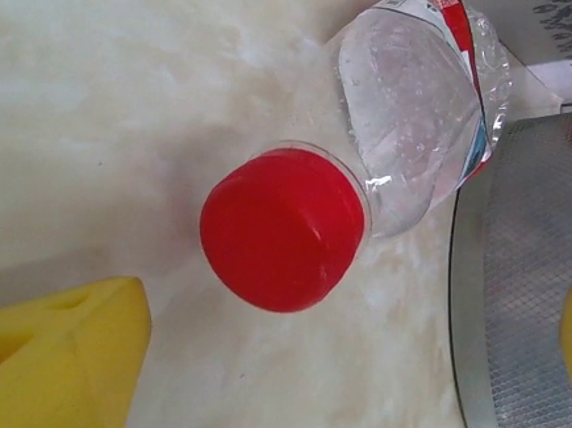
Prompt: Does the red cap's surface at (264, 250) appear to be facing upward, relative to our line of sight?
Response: No

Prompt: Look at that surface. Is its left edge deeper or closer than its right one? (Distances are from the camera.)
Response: Deeper

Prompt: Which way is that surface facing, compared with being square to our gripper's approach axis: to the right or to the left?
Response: Left

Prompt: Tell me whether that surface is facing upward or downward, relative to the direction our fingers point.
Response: Up

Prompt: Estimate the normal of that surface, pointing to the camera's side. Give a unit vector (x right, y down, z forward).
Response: [-0.39, 0.45, -0.81]

